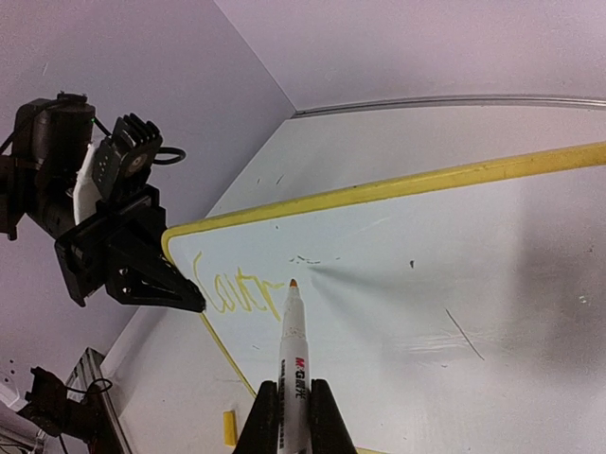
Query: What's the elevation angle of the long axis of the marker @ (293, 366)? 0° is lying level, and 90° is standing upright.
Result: 16°
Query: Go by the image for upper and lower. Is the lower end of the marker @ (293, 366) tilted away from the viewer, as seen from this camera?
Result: No
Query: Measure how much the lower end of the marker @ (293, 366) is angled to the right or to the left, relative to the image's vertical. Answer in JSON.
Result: {"direction": "none", "degrees": 0}
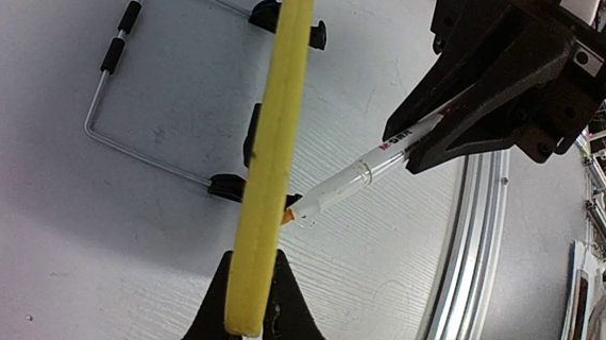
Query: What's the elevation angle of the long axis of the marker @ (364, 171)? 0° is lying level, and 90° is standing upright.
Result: 20°
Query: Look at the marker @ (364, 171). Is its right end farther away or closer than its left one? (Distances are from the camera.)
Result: Farther away
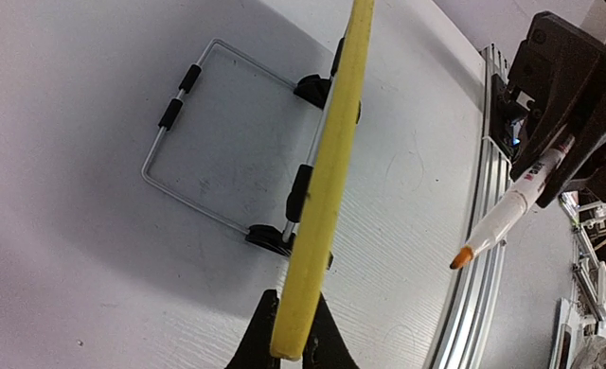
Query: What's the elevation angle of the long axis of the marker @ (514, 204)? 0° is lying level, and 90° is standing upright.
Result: 15°
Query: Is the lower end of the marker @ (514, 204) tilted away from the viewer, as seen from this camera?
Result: No
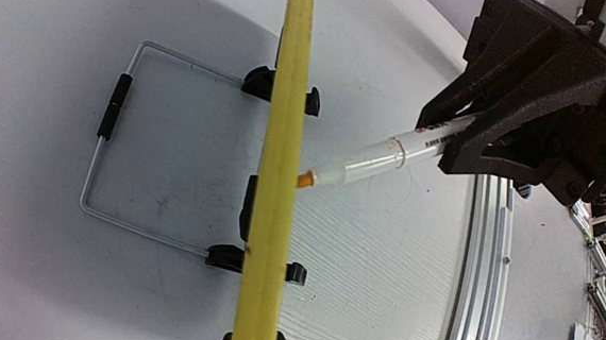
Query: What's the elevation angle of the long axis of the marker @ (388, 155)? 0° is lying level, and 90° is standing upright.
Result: 18°
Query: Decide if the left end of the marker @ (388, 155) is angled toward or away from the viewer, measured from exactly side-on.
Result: Toward
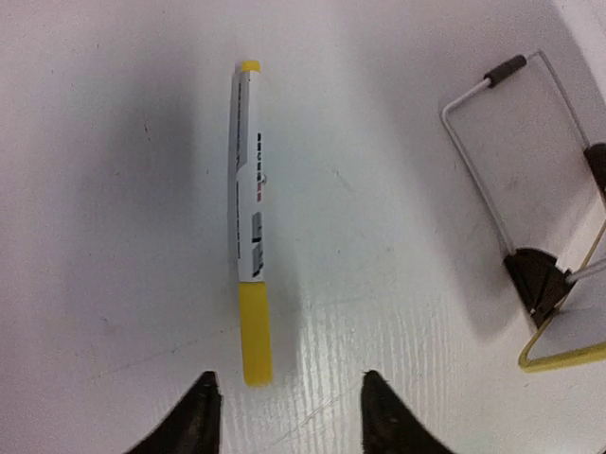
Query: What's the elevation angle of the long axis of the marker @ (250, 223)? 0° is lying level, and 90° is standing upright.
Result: 1°
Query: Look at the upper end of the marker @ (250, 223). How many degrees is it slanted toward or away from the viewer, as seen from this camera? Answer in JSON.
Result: {"direction": "away", "degrees": 9}
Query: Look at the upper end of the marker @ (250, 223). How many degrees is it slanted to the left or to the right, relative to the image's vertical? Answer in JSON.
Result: {"direction": "left", "degrees": 1}
